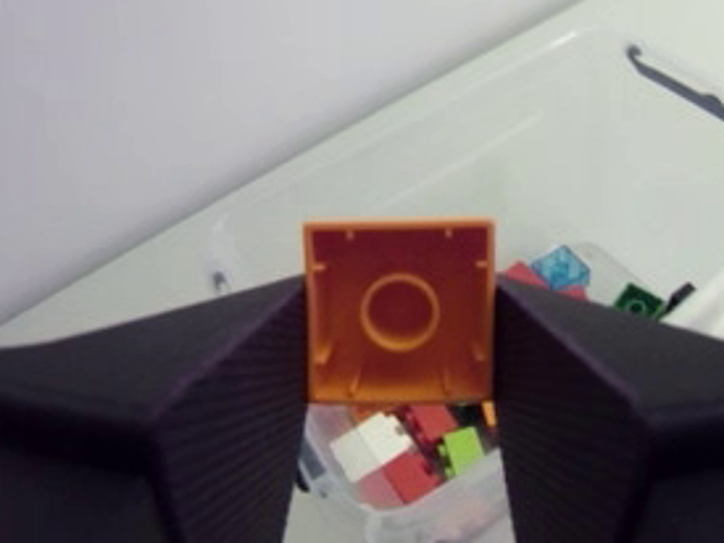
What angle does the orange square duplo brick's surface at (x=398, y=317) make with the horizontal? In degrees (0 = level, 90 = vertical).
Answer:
47°
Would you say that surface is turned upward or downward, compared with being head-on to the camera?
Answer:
downward
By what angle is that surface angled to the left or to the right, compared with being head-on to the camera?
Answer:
1° to the left
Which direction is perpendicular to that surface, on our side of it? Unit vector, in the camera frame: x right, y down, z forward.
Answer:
x=-0.08, y=0.14, z=-0.99
